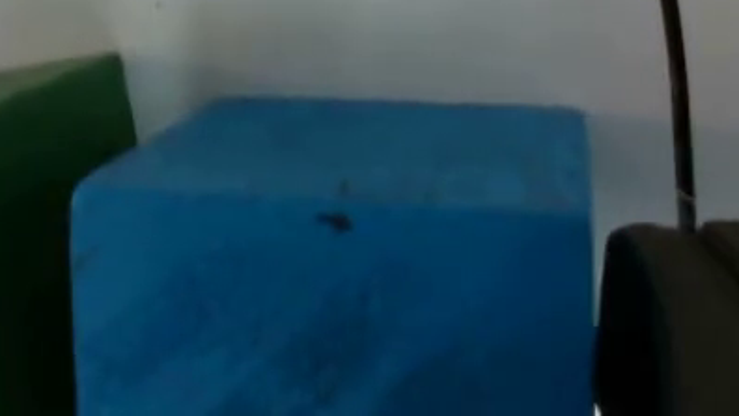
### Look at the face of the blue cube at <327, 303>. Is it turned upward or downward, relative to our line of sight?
Down

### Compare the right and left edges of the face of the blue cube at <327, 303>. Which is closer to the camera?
Right

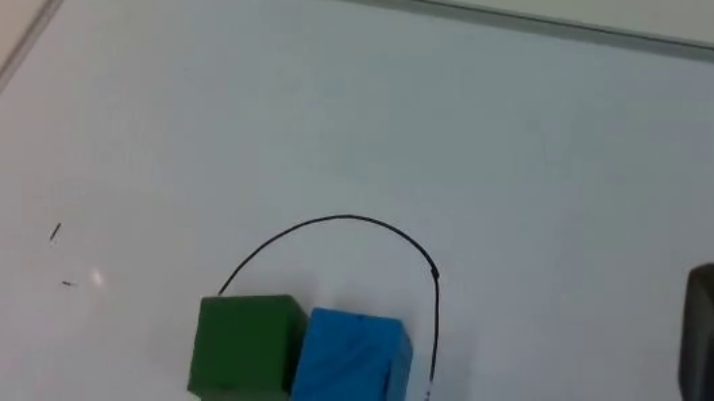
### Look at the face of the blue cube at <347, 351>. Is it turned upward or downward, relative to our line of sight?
Up

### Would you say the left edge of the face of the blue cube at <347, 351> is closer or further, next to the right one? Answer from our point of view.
Further

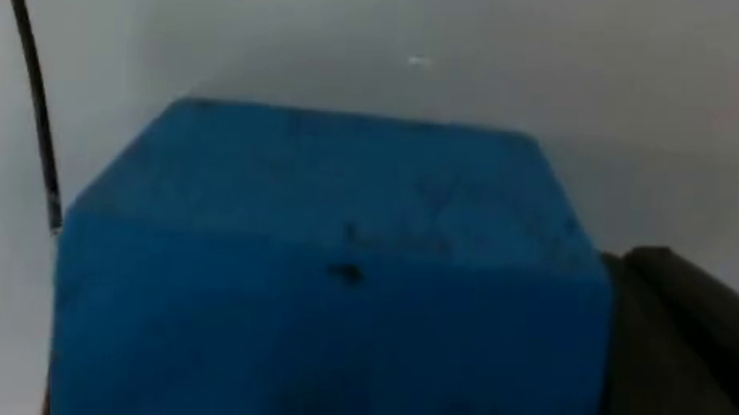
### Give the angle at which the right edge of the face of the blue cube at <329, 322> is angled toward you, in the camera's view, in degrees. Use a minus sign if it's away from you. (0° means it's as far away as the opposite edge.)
5

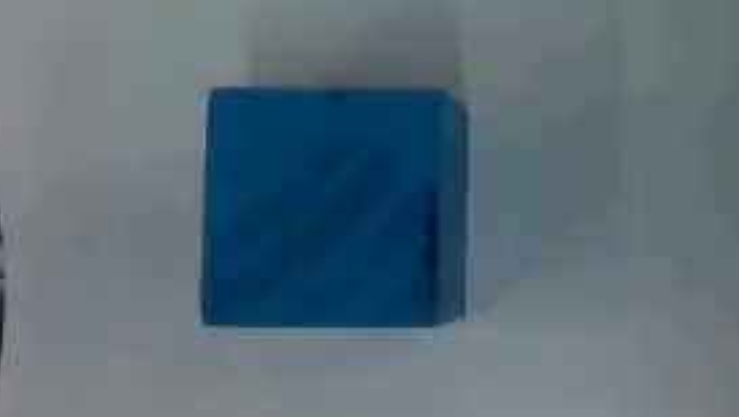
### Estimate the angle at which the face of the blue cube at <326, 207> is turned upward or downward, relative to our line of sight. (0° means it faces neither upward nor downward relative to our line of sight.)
Up by 3°

